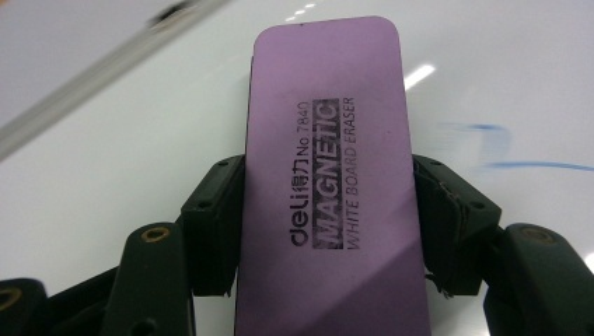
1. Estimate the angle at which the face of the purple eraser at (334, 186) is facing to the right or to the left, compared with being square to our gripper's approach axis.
Left by 8°.
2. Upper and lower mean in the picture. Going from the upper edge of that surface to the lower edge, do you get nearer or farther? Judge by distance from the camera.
Nearer.
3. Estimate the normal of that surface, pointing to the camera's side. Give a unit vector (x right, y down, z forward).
(-0.11, -0.25, -0.96)
